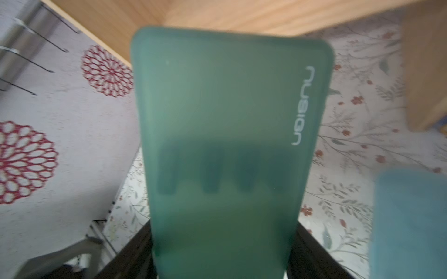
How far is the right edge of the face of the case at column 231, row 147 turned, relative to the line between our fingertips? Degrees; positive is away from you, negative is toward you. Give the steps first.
Normal (right, down, forward): [0.04, 0.31, -0.95]
Line between the fingertips: [1.00, 0.01, 0.01]
Result: 2
